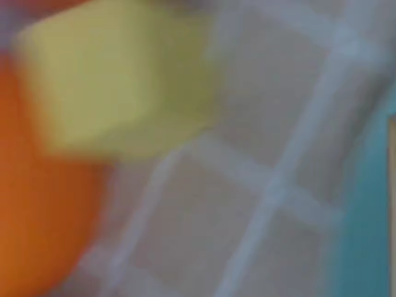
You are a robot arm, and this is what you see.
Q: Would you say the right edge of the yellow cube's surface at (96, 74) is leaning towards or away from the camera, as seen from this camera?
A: Towards
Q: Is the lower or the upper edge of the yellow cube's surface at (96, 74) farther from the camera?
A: Upper
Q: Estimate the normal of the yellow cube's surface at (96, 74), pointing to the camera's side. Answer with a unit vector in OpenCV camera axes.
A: [-0.60, -0.13, -0.79]
